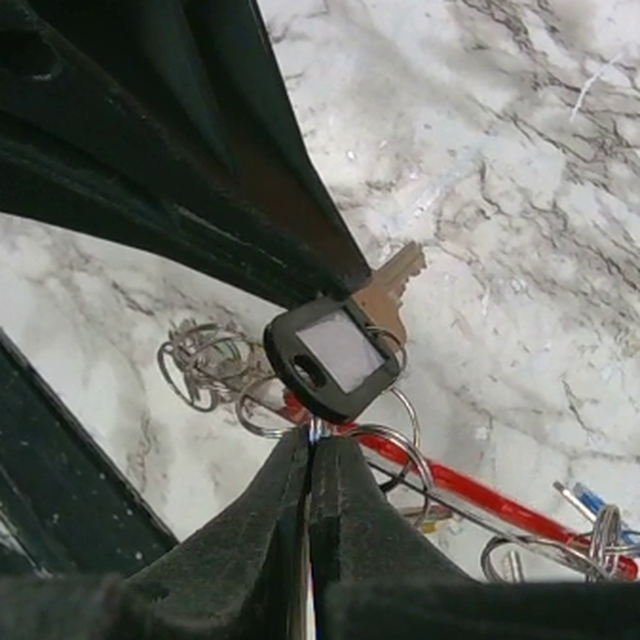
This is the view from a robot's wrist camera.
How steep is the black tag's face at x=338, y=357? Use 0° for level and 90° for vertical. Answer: 59 degrees.
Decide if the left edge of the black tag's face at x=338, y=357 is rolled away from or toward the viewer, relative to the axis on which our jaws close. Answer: Toward.
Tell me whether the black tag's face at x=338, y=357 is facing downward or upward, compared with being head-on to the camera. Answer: Up.
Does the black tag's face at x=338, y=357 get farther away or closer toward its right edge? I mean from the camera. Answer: Farther away.
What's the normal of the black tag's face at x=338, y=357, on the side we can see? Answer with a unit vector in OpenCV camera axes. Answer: (0.57, -0.52, -0.63)
